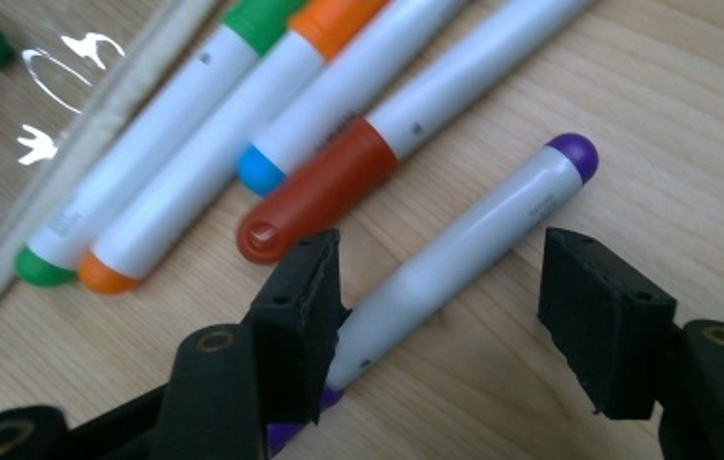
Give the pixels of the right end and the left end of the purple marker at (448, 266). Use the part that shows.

(590, 142) and (307, 387)

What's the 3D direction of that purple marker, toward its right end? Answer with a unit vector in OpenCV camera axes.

[0.76, -0.65, -0.06]

